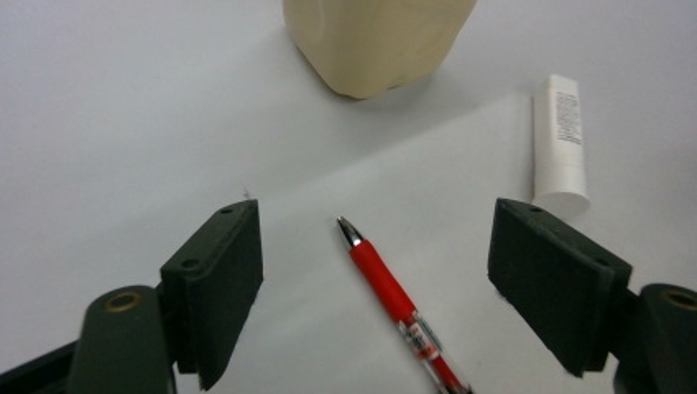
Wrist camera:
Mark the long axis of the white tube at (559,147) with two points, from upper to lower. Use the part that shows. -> (556,75) and (562,217)
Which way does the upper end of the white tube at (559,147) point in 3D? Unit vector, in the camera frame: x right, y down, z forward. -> [0.25, -0.85, 0.47]
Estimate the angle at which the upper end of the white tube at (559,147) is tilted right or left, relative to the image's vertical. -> 2 degrees left.
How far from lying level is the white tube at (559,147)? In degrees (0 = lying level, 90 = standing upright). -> 2 degrees.
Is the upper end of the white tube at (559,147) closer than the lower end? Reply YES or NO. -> NO
